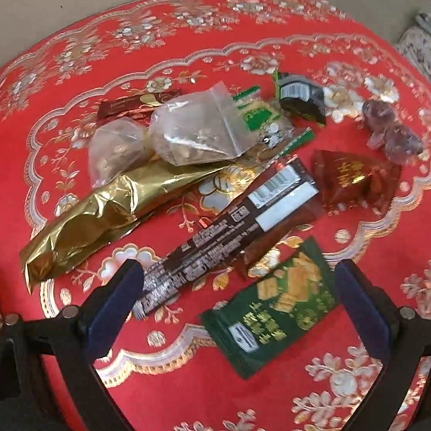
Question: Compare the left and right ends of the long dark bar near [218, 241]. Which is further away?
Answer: left

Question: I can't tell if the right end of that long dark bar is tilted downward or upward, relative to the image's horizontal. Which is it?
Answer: up

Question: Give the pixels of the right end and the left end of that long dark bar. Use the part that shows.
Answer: [305, 168] and [129, 310]

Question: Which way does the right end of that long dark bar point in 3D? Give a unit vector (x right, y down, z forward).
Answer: (0.77, -0.63, -0.08)

